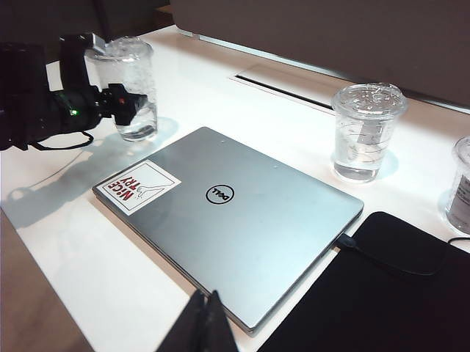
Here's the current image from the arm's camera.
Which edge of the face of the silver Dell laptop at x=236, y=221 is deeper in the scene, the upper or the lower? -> the upper edge
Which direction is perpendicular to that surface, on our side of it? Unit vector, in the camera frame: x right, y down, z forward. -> (-0.07, -0.77, -0.64)
